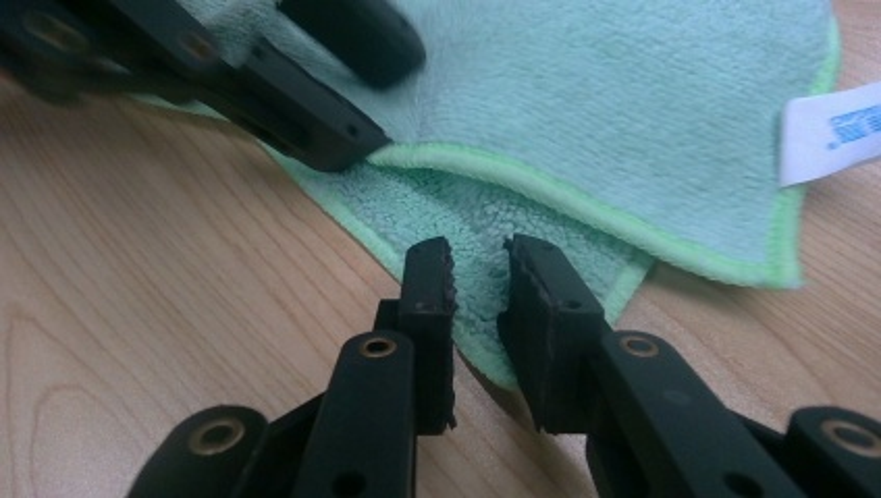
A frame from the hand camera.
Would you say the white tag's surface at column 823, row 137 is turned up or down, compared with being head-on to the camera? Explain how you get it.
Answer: Normal (right, down, forward): (-0.13, -0.16, -0.98)
Result: up
